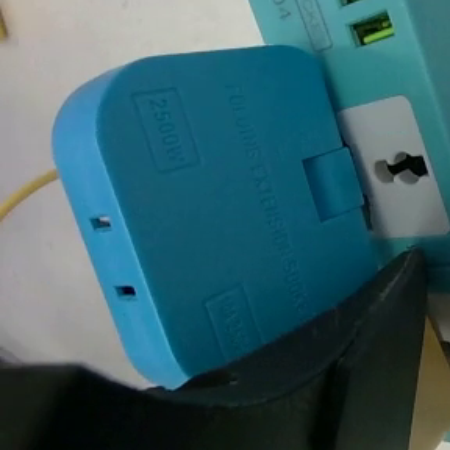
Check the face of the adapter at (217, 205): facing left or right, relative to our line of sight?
right
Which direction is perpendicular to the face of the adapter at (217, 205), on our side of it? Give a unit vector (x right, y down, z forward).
[0.51, -0.06, -0.86]
